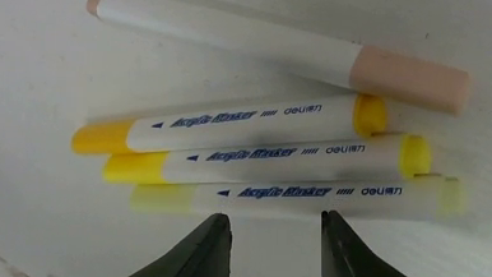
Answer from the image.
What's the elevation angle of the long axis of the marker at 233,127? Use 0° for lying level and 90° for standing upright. 3 degrees
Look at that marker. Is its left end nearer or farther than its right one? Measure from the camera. farther
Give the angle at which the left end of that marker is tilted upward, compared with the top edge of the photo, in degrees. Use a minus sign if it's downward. -5
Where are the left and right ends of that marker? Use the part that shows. 71,142 and 386,114
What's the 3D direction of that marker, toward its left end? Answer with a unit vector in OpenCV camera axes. x=-0.87, y=0.07, z=0.49
